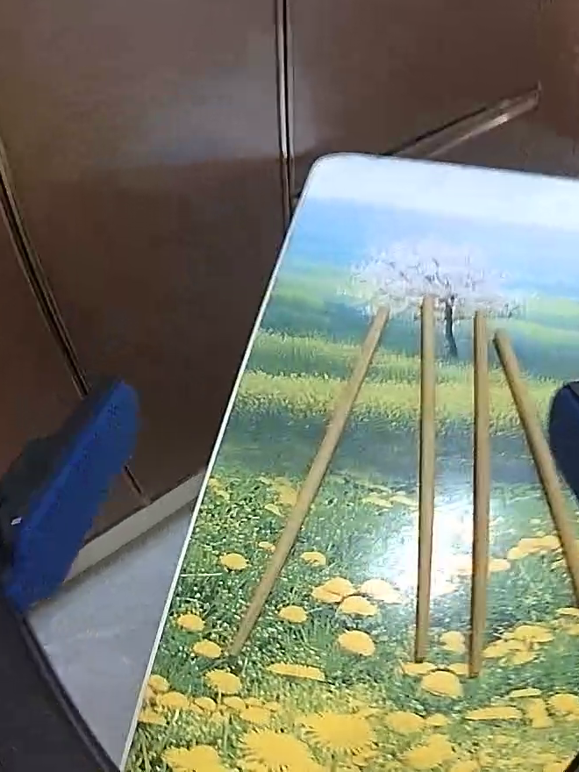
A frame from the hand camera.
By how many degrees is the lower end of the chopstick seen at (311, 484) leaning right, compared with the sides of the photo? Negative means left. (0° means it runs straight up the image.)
-24
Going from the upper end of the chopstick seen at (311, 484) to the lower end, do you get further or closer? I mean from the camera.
closer
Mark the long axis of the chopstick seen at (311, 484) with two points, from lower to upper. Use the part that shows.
(232, 655) and (385, 307)
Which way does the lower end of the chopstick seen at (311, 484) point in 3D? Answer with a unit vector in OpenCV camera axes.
(-0.38, 0.73, -0.57)
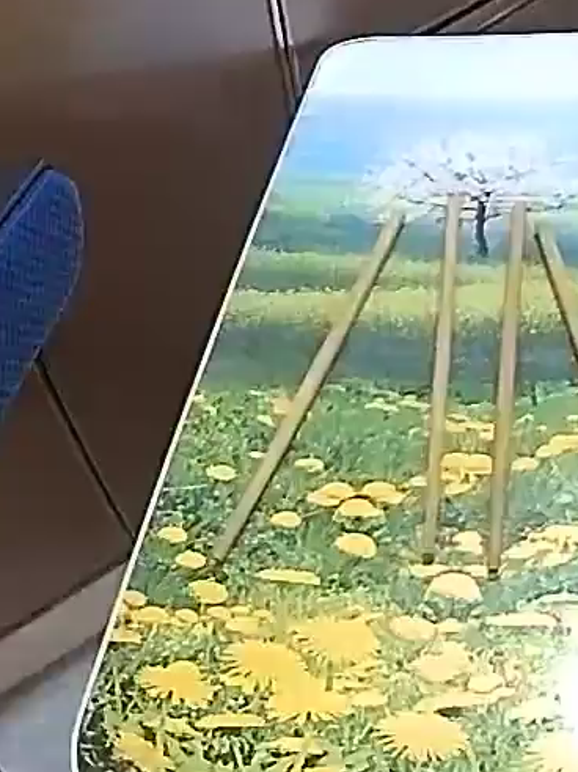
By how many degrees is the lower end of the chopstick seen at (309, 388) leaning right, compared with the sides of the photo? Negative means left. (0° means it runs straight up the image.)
-28
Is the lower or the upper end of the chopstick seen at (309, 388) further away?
the upper end
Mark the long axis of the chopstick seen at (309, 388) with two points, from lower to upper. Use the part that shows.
(218, 558) and (400, 215)
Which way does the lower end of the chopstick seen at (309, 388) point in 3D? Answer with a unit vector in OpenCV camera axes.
(-0.38, 0.70, -0.60)
